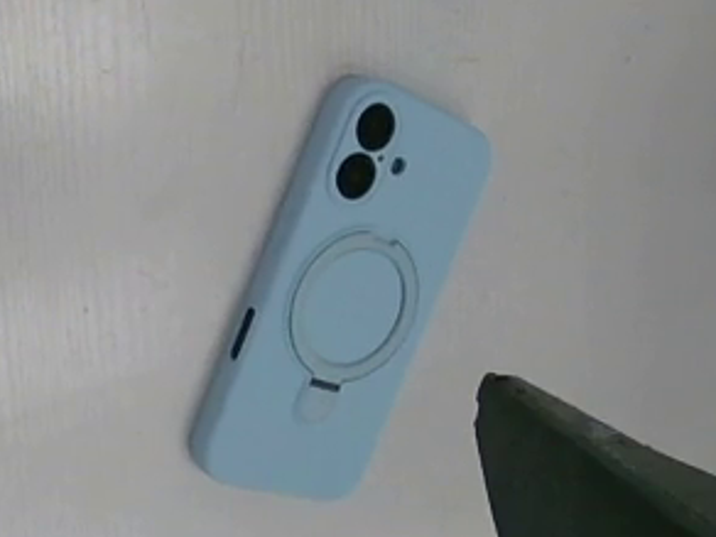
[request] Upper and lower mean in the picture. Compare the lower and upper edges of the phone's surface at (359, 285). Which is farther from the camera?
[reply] lower
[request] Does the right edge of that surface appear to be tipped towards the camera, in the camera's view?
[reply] no
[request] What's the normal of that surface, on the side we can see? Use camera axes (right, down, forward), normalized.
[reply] [0.54, 0.28, -0.80]
